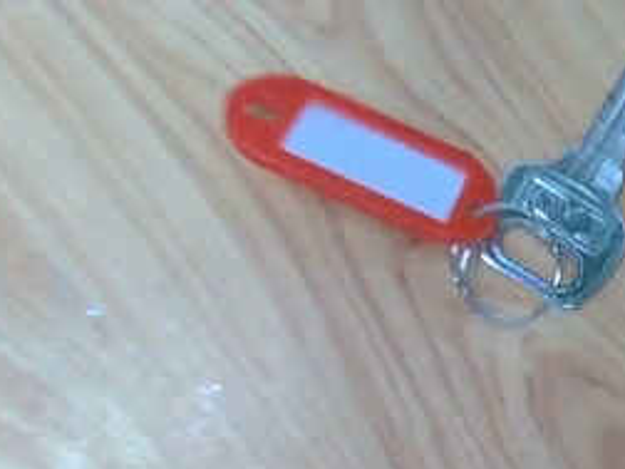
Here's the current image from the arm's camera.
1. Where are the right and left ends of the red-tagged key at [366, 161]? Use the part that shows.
[497, 218] and [227, 101]
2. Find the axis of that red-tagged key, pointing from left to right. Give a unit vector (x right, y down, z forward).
x=0.91, y=0.36, z=-0.22
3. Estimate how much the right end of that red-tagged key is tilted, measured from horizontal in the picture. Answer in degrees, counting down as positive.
24
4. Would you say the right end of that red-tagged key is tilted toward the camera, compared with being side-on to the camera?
Yes
